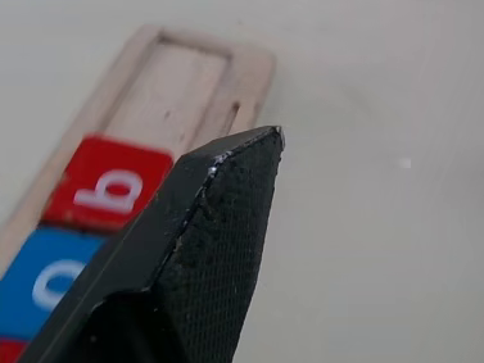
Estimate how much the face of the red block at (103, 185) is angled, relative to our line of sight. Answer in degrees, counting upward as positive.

28

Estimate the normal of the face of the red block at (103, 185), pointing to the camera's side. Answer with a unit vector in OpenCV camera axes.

(-0.03, -0.46, -0.89)

